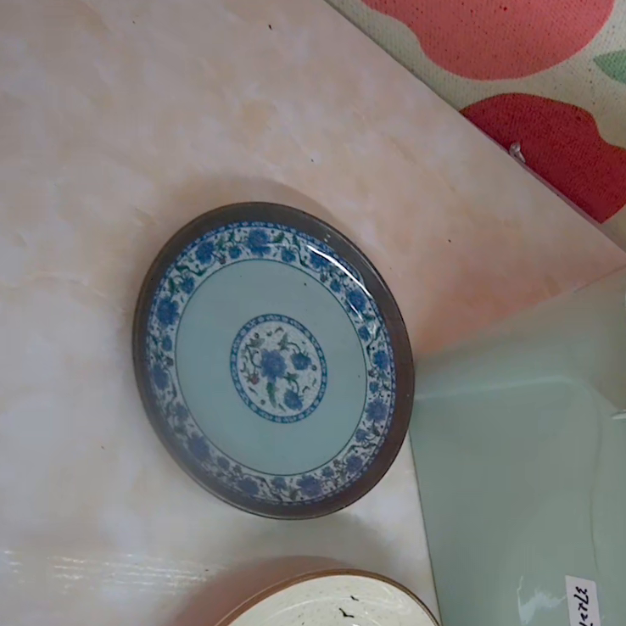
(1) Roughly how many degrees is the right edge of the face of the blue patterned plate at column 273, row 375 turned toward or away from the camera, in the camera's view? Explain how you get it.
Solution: Normal (right, down, forward): x=0.47, y=-0.22, z=-0.85
Result: 25° away
